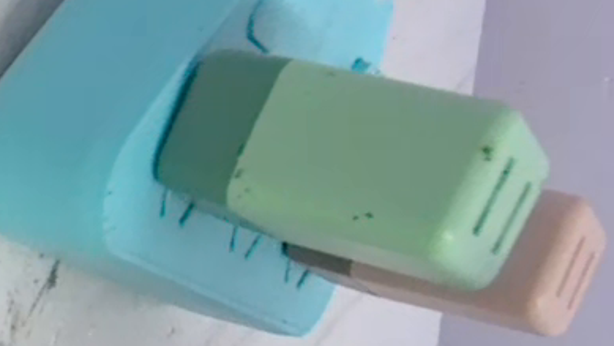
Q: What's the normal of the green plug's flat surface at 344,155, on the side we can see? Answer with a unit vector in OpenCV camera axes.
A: x=-0.26, y=-0.18, z=-0.95
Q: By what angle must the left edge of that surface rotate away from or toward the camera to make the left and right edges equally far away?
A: turn it toward the camera by 14 degrees
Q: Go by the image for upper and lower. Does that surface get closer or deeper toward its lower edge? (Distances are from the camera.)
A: closer
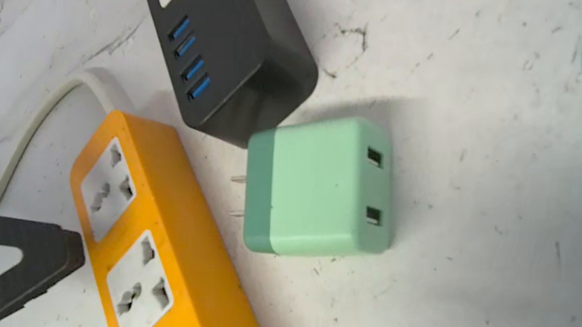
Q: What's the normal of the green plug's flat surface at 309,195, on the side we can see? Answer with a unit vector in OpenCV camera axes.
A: x=-0.55, y=-0.20, z=-0.81
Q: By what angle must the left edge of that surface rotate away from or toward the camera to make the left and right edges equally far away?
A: turn it toward the camera by 32 degrees
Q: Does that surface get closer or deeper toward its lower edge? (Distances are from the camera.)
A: closer
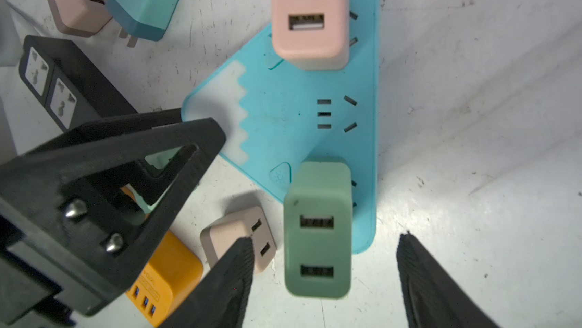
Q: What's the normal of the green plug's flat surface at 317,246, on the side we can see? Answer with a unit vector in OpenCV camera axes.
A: x=-0.20, y=0.28, z=-0.94
